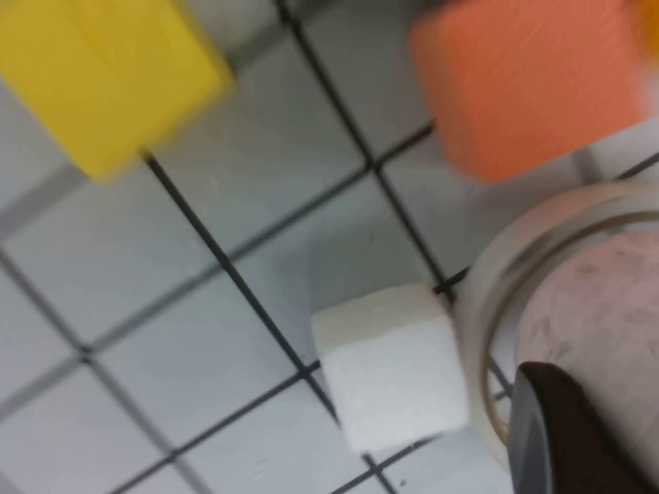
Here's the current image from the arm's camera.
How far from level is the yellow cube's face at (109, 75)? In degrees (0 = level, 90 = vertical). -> 6 degrees.
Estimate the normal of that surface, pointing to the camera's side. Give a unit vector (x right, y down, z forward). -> [0.06, 0.37, -0.93]
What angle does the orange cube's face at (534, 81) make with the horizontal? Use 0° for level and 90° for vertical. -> 4 degrees.
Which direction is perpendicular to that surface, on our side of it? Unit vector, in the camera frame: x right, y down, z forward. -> [0.01, 0.33, -0.94]
